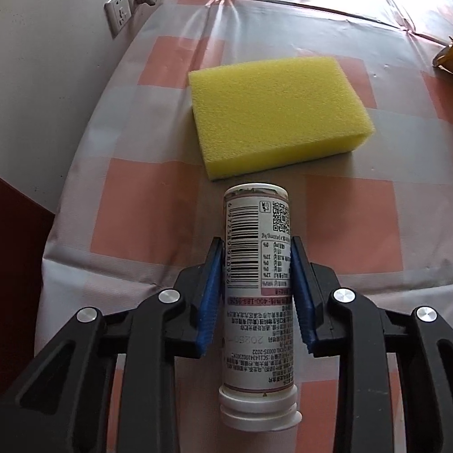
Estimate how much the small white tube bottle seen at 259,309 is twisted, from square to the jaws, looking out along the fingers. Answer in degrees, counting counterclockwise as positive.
0
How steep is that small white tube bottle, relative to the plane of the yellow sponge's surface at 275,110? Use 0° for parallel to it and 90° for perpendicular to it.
2 degrees
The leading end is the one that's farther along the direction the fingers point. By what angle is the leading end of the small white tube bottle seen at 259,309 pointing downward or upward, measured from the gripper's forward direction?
up by 50 degrees
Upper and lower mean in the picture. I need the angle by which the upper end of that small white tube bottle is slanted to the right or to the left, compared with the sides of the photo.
0 degrees
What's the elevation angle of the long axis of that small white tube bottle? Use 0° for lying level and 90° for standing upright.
1 degree
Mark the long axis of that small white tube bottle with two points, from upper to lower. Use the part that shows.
258,183 and 259,432
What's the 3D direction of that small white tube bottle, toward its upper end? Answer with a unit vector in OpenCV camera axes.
(0.03, -0.97, 0.23)
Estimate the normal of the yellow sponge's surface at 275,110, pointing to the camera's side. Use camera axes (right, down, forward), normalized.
(-0.02, -0.20, -0.98)
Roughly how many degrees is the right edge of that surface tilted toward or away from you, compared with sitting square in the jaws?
away by 4 degrees
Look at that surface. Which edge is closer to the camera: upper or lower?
lower
